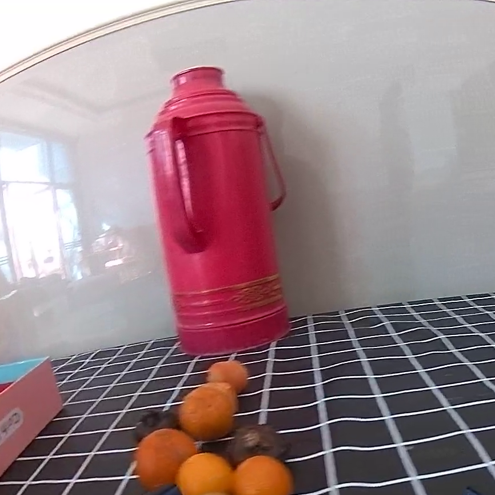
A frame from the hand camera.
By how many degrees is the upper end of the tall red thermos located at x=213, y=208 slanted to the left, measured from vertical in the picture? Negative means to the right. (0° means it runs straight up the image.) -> 7
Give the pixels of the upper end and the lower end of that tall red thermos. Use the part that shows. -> x=199, y=66 and x=235, y=352
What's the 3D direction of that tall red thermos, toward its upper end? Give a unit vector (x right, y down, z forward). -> [-0.14, -0.99, -0.08]
